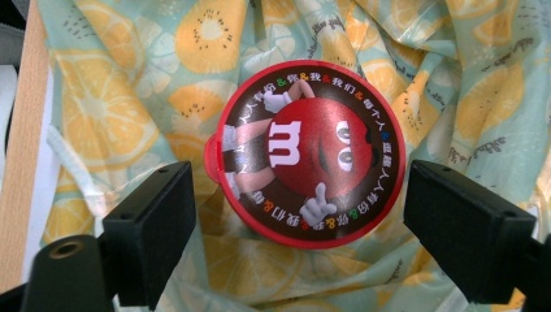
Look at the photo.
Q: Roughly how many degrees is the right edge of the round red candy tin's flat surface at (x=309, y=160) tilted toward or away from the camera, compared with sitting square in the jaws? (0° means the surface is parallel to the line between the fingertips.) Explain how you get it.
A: Normal (right, down, forward): [0.08, -0.15, -0.99]
Line between the fingertips: [1.00, 0.01, 0.01]
Result: Away from the camera by 4 degrees.
